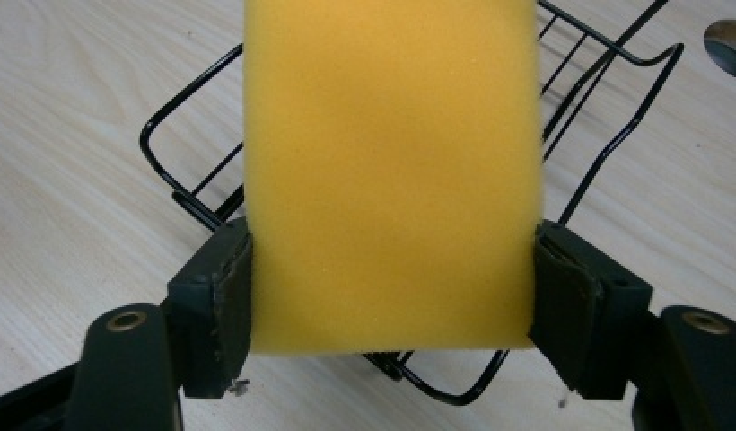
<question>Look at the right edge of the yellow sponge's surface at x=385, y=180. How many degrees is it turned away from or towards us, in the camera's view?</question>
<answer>away from us by 4 degrees</answer>
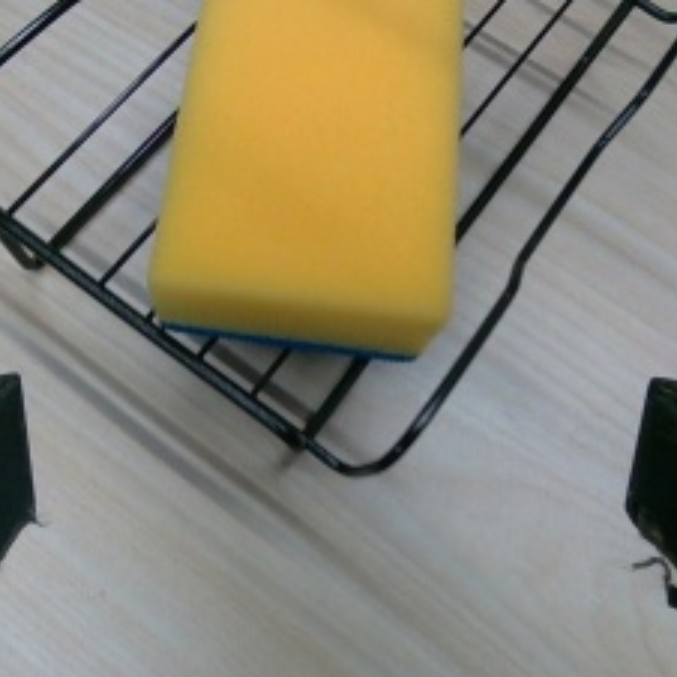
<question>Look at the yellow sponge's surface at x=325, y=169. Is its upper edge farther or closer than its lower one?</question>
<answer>farther</answer>
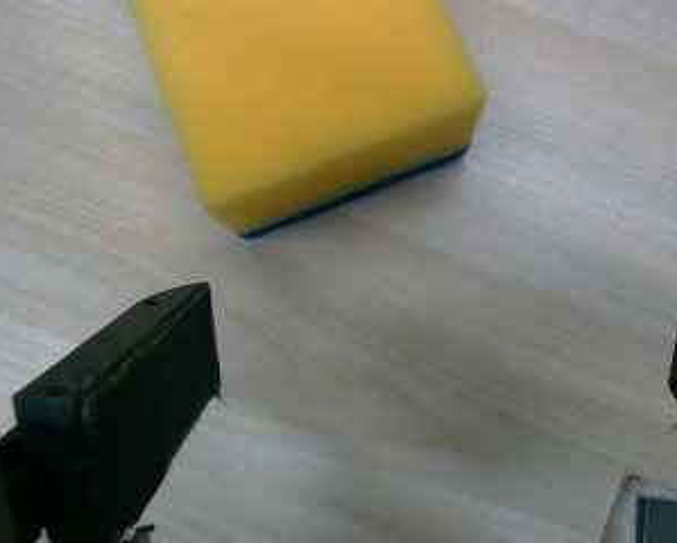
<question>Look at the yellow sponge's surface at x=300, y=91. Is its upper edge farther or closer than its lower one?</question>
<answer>farther</answer>
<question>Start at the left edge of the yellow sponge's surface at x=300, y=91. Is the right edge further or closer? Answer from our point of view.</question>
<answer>closer</answer>
